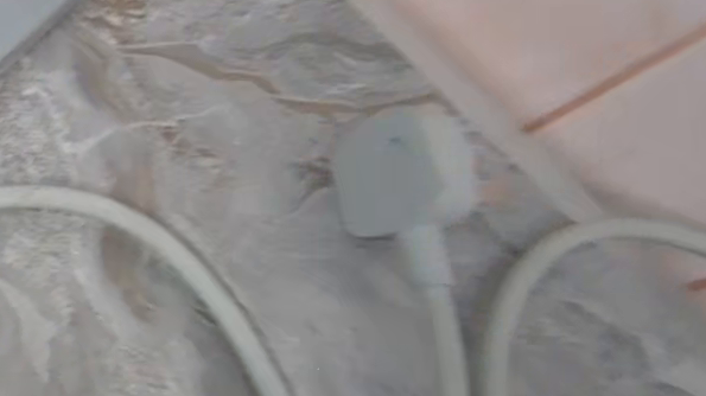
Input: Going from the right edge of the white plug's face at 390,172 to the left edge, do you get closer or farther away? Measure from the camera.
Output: farther away
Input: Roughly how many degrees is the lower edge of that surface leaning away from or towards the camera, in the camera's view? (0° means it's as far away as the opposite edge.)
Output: 3 degrees towards
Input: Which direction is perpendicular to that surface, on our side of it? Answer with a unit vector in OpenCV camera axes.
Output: [-0.66, -0.02, -0.75]
